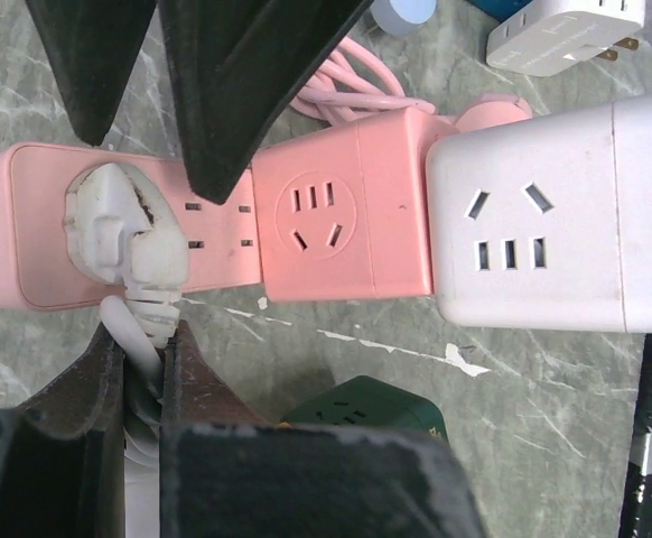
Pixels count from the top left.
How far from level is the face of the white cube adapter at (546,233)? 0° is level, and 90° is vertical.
55 degrees
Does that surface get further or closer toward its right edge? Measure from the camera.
Closer
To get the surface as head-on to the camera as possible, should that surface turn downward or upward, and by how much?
Turn it 2 degrees up
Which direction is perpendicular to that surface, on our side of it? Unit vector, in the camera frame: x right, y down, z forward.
(-0.52, 0.09, -0.85)
